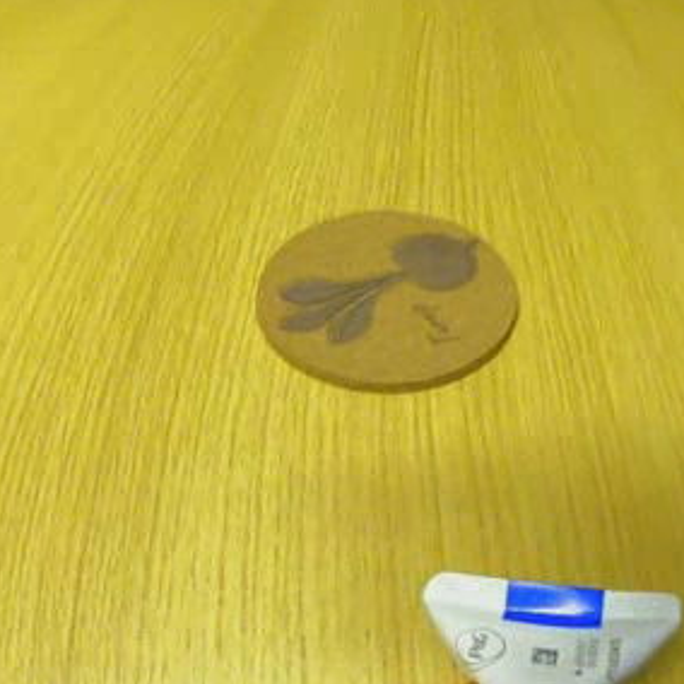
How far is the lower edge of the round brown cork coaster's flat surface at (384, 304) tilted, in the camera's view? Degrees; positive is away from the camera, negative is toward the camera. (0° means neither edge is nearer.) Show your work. Normal (right, down, forward): x=-0.04, y=-0.65, z=-0.76
Result: -43
